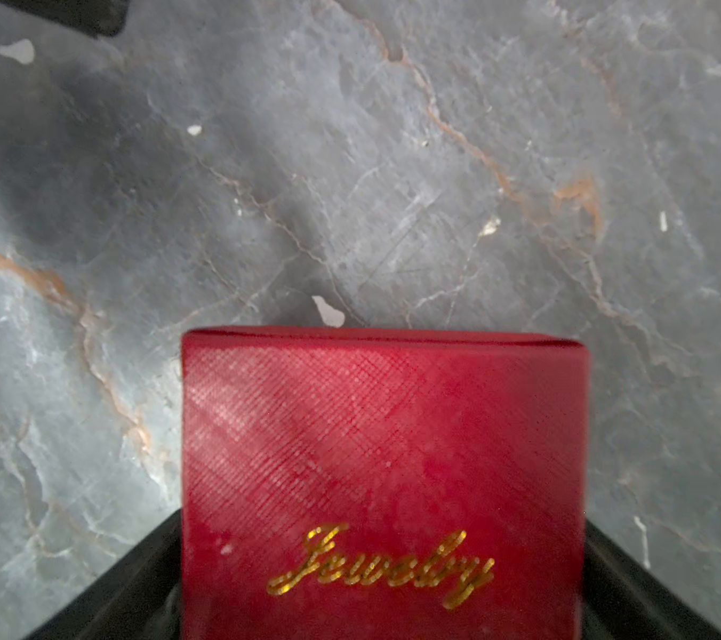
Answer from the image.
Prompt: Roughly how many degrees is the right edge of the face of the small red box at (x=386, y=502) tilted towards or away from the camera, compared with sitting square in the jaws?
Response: 3° away

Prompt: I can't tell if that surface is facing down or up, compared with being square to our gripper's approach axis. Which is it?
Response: Up

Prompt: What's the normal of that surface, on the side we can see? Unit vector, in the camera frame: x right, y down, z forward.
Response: [0.00, 0.00, -1.00]

